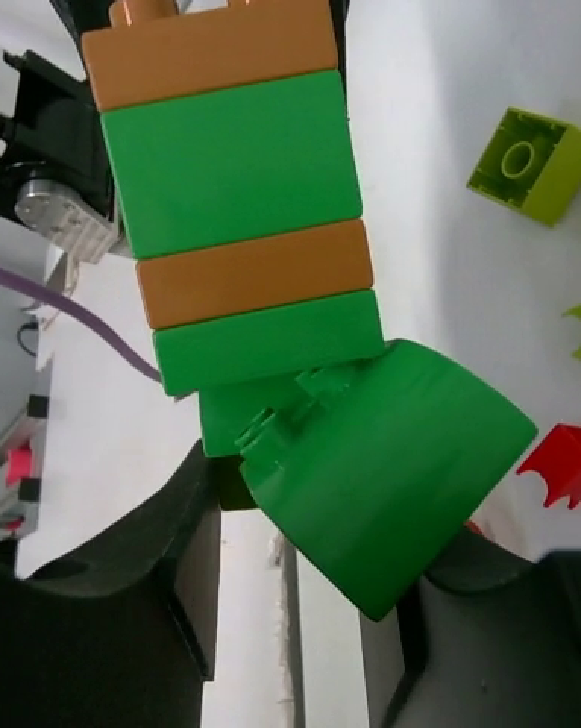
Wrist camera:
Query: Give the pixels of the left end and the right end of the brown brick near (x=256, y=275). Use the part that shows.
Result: (x=143, y=298) and (x=369, y=254)
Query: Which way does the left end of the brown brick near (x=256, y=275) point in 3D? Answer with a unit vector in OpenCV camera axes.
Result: x=-0.98, y=0.19, z=0.01
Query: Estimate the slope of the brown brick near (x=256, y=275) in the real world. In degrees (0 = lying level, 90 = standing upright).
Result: 49 degrees
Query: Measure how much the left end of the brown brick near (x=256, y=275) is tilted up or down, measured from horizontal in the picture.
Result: down by 11 degrees
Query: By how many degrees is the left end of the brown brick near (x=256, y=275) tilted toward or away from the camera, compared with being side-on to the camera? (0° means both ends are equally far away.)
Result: away by 2 degrees
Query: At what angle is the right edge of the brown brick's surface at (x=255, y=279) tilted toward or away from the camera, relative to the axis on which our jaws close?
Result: away by 2 degrees
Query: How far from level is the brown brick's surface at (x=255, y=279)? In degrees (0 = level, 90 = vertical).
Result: 61 degrees
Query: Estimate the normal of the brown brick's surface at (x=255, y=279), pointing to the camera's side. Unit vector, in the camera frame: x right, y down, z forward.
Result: x=0.03, y=0.19, z=-0.98
